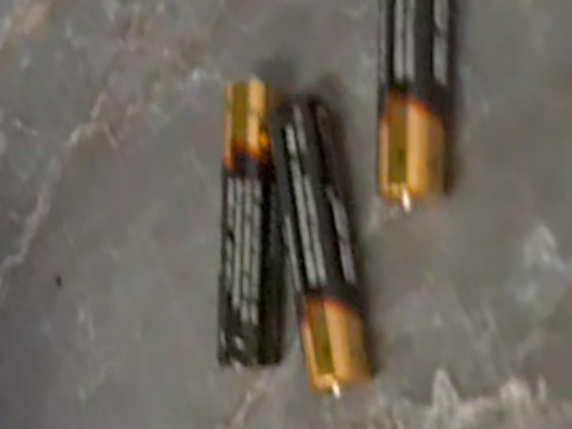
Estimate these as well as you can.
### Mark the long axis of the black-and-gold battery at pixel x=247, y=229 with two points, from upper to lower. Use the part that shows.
x=247, y=81 and x=247, y=367

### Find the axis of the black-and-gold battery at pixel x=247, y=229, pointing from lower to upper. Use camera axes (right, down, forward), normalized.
[0.02, -0.98, 0.19]

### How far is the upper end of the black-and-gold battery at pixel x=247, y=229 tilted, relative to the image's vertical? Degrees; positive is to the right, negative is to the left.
0

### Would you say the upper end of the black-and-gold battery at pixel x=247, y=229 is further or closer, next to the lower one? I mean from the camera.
Further.

